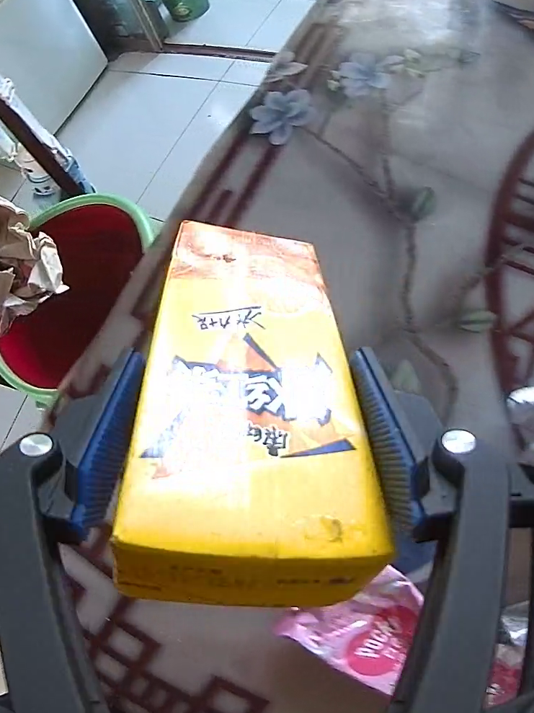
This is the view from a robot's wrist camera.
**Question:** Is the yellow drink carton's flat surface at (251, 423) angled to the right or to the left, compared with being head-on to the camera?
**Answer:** To the right.

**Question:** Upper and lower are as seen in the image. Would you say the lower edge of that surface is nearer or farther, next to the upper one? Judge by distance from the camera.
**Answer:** Nearer.

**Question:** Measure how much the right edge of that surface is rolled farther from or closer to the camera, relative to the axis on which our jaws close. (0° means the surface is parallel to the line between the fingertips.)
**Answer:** Farther from the camera by 8°.

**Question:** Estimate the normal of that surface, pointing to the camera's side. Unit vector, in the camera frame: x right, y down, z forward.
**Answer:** x=0.17, y=-0.72, z=-0.67

